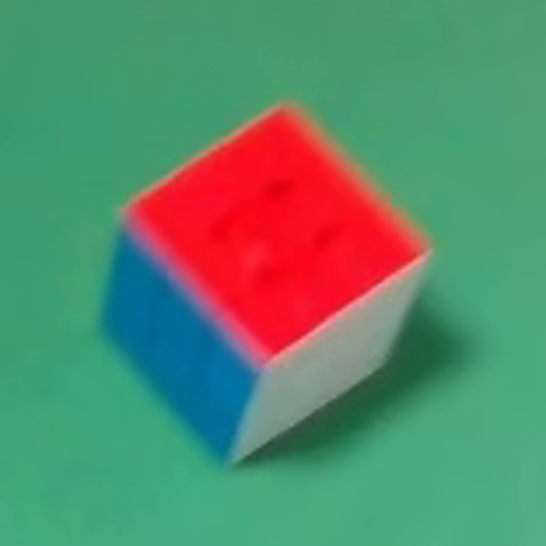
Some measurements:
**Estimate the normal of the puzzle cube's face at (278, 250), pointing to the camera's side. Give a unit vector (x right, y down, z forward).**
[0.14, -0.53, -0.83]

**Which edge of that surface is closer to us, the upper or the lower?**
lower

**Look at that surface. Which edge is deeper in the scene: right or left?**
right

